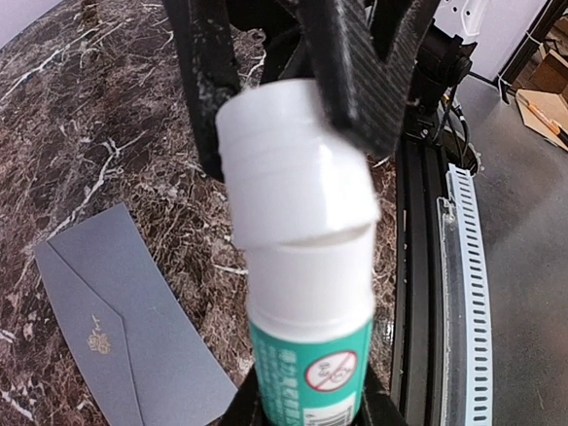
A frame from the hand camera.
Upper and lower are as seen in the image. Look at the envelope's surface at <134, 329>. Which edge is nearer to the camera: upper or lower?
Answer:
lower
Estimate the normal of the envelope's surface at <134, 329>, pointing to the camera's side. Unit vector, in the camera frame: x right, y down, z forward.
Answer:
[0.18, -0.52, -0.84]
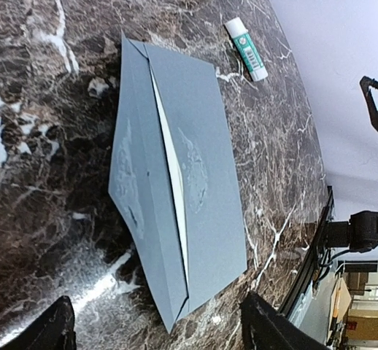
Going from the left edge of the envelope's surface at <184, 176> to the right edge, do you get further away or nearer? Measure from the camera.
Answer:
further away
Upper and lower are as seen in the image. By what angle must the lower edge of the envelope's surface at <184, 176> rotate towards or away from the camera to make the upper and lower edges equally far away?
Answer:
turn it away from the camera by 8 degrees
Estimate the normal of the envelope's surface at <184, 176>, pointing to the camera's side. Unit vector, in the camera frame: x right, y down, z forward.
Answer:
[0.72, -0.11, -0.69]
